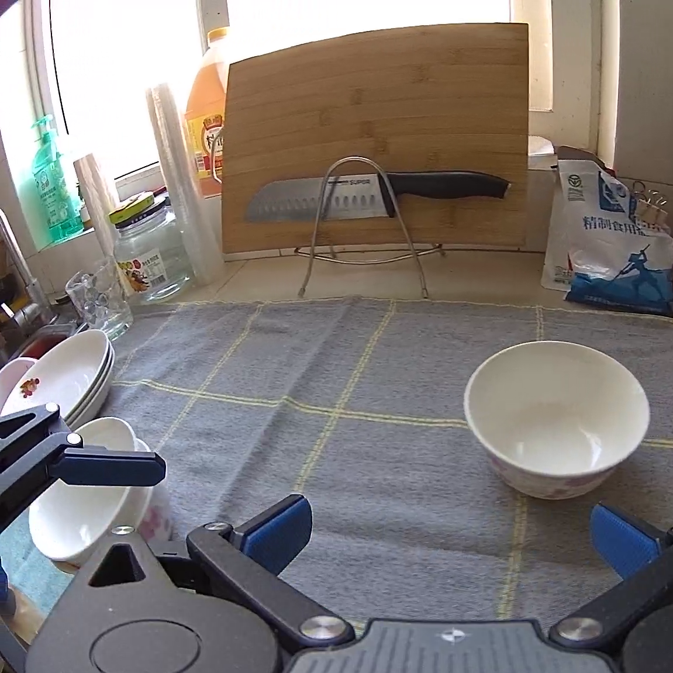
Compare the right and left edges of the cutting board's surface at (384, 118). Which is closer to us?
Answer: the right edge
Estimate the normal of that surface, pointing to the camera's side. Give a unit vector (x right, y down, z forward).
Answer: (-0.39, 0.22, -0.89)
